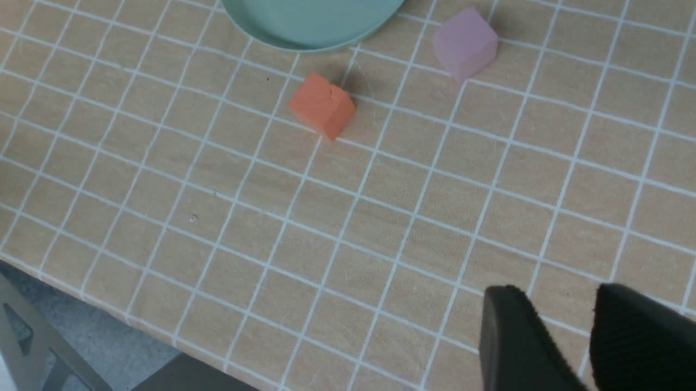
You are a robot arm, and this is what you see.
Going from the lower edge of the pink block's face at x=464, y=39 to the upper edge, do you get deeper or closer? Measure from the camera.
deeper
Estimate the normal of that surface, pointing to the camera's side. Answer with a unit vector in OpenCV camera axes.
x=-0.20, y=-0.21, z=-0.96
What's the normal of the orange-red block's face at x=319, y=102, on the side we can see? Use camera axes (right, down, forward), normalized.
x=-0.21, y=-0.17, z=-0.96
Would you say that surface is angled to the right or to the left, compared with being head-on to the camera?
left
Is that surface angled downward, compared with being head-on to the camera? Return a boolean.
false
